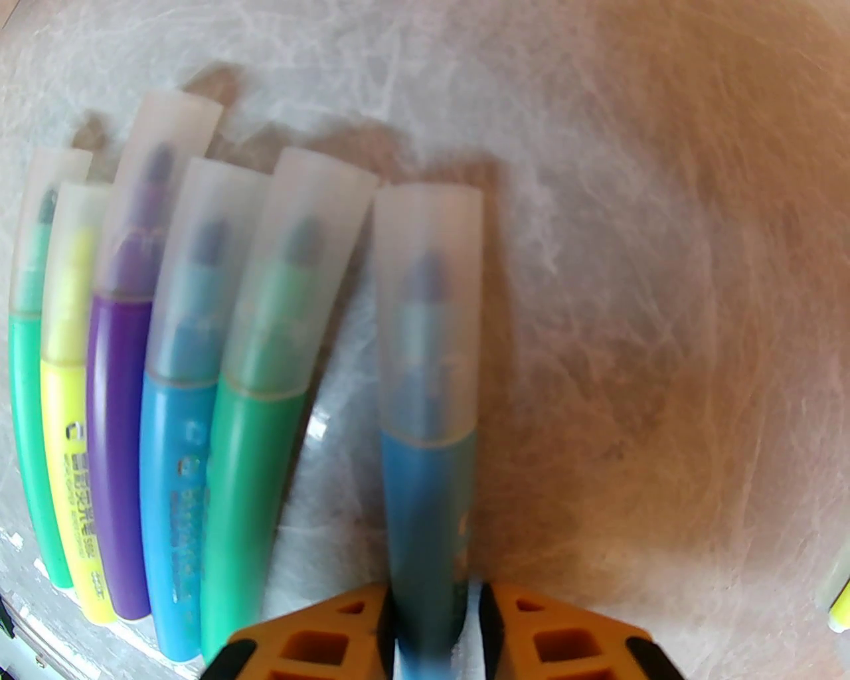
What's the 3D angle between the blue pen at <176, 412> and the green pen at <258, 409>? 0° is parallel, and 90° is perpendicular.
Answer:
1°
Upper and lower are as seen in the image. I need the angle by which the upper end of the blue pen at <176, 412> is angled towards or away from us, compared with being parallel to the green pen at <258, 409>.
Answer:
1° towards us
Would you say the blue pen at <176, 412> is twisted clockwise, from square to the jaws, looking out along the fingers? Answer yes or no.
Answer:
Yes
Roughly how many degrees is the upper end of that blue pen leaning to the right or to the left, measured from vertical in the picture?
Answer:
5° to the right
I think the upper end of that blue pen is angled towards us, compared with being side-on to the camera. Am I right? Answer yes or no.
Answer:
Yes
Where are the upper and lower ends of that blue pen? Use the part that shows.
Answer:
<229, 164> and <182, 661>
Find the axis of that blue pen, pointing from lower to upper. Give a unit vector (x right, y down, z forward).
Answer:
x=0.32, y=-0.93, z=-0.20
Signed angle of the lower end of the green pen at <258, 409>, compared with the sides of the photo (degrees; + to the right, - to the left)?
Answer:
-12
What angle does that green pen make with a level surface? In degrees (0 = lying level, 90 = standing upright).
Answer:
4°
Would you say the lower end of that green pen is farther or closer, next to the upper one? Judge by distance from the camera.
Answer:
Farther
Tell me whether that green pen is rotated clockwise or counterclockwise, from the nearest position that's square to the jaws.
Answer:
Clockwise
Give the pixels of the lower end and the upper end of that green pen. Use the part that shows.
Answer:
<227, 664> and <332, 157>
